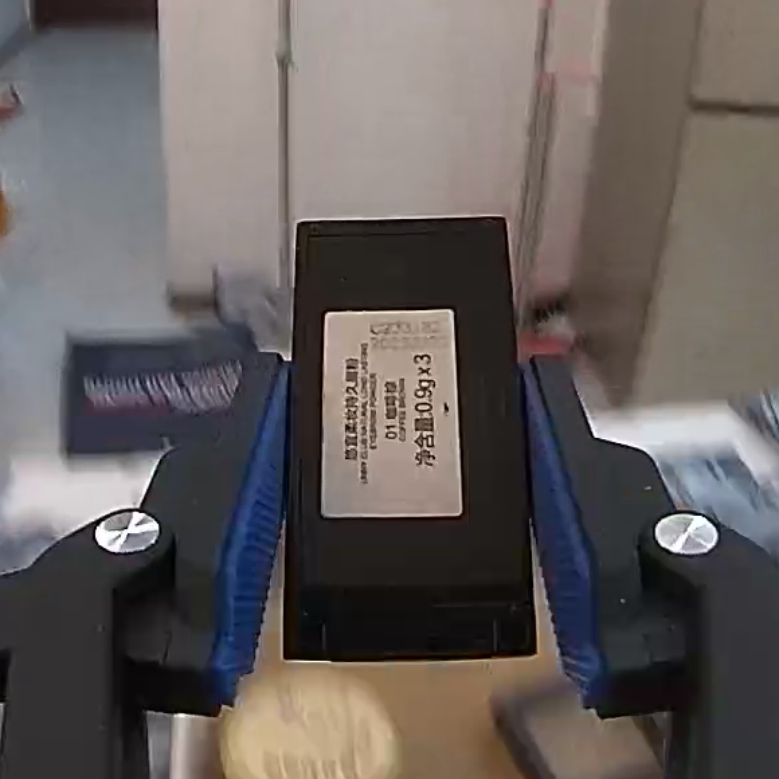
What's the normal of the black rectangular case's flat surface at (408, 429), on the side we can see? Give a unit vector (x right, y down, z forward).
(-0.07, -0.40, -0.91)
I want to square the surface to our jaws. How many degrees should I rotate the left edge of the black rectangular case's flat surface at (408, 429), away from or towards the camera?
Turn it towards the camera by 4 degrees
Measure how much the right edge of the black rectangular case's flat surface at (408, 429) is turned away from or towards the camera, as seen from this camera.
Towards by 3 degrees
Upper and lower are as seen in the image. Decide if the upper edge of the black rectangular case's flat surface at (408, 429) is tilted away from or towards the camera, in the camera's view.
Away
